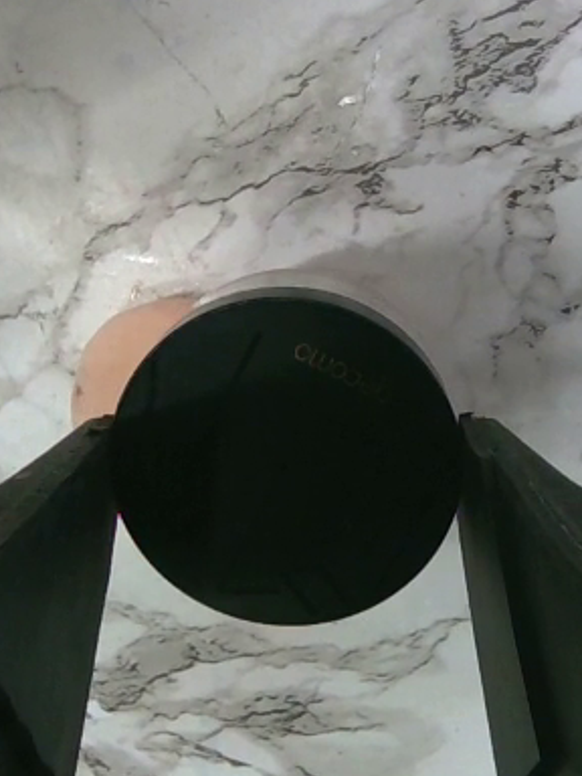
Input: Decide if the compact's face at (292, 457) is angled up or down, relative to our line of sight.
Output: Down
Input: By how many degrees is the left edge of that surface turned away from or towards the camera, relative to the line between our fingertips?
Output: 3 degrees away
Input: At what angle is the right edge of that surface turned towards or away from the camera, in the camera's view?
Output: 6 degrees towards
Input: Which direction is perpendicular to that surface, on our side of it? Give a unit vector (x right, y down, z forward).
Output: x=-0.11, y=0.27, z=-0.96
